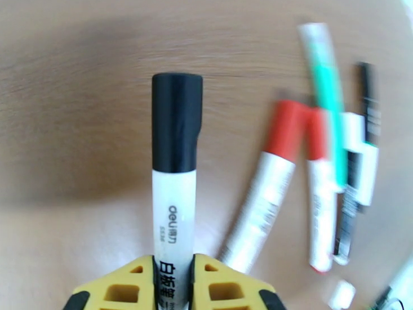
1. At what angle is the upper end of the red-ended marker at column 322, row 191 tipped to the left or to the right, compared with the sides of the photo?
3° left.
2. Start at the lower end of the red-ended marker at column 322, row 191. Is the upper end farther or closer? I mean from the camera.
Closer.
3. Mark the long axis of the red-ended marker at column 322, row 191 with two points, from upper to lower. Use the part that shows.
column 311, row 108 and column 319, row 273
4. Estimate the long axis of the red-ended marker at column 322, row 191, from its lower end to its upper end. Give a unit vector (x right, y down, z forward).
(-0.24, -0.95, -0.19)
